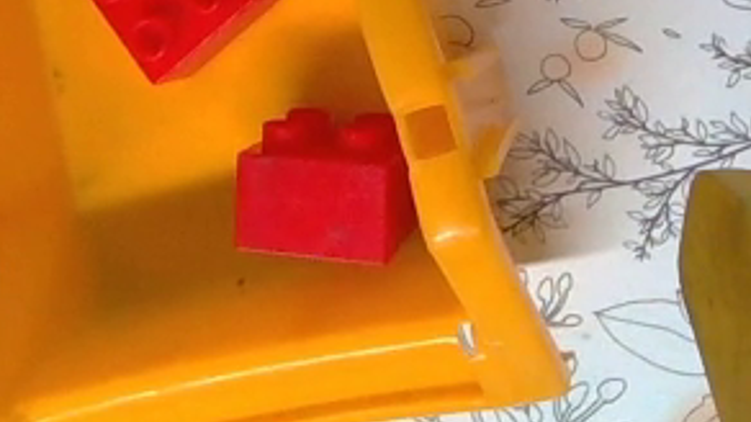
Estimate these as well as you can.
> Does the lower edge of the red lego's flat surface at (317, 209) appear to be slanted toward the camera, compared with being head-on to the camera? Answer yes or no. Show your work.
Normal (right, down, forward): [-0.24, 0.21, -0.95]
Result: No
